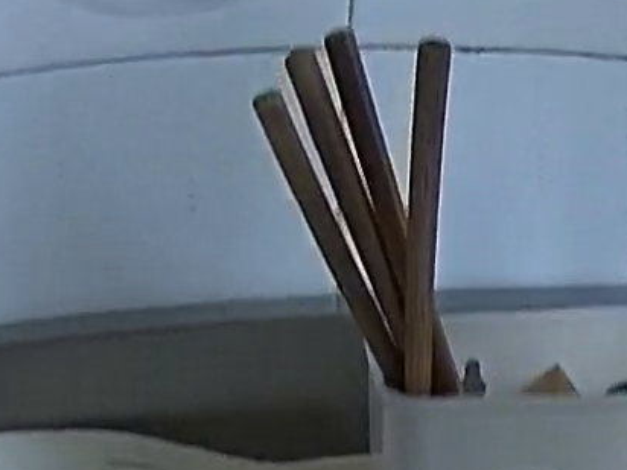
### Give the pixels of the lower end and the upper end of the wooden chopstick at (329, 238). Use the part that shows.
(400, 383) and (262, 92)

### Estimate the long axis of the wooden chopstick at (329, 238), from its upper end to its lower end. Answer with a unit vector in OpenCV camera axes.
[0.41, 0.80, 0.44]

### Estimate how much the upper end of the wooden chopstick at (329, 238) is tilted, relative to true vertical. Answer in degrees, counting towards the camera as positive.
14

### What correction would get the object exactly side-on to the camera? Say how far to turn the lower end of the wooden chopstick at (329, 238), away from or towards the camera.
Turn it 28° towards the camera

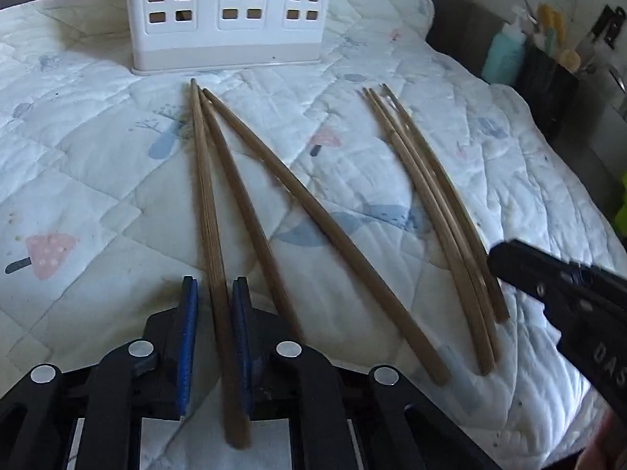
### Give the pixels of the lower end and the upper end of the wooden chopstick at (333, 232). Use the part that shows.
(446, 383) and (203, 90)

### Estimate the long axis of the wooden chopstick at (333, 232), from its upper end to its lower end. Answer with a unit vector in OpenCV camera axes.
[0.59, 0.72, -0.37]

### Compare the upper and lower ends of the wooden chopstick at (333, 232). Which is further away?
The upper end

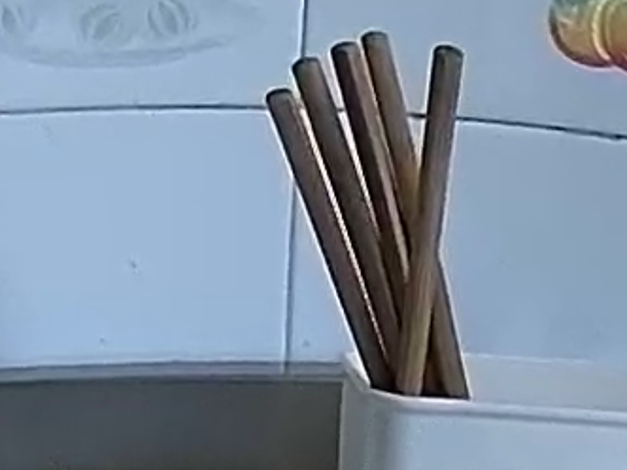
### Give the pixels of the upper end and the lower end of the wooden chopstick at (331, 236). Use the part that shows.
(278, 88) and (382, 385)

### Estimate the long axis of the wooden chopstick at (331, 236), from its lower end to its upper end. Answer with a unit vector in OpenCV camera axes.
[-0.31, -0.89, -0.34]

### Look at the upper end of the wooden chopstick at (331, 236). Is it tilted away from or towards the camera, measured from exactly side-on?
Towards the camera

